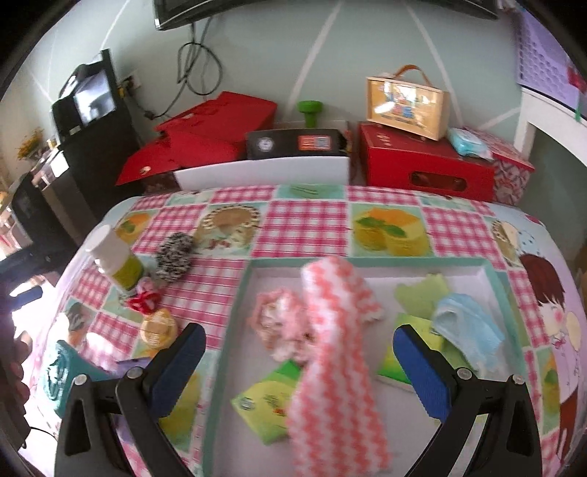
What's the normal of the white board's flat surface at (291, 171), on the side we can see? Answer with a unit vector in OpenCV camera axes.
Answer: (-0.19, 0.50, -0.84)
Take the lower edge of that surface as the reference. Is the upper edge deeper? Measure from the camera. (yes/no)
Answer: No.
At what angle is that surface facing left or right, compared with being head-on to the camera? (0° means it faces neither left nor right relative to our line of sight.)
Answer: Left by 12 deg.
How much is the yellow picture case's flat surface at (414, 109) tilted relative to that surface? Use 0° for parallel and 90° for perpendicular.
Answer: 39 deg.
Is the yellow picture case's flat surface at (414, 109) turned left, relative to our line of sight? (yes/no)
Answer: Yes.
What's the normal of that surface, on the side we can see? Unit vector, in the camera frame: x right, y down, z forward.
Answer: (-0.73, 0.52, -0.44)
